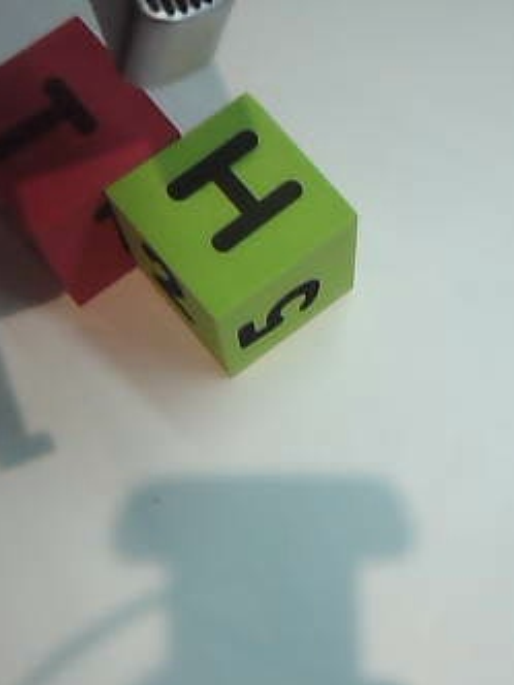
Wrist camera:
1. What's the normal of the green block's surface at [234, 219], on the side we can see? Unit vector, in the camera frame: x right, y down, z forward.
x=-0.05, y=-0.36, z=-0.93
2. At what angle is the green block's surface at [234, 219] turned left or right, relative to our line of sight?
Left by 5 deg
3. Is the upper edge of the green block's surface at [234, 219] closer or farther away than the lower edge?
Farther away
